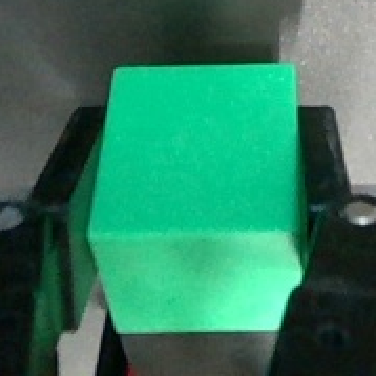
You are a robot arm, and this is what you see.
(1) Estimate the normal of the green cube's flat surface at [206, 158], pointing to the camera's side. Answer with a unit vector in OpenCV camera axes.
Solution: (-0.05, -0.55, -0.84)
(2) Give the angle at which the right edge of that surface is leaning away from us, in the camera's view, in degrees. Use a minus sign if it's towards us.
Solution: -3
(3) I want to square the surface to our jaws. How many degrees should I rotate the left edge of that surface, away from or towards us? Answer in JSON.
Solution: {"turn": "away", "degrees": 1}
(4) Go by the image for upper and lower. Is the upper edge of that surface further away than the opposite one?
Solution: yes
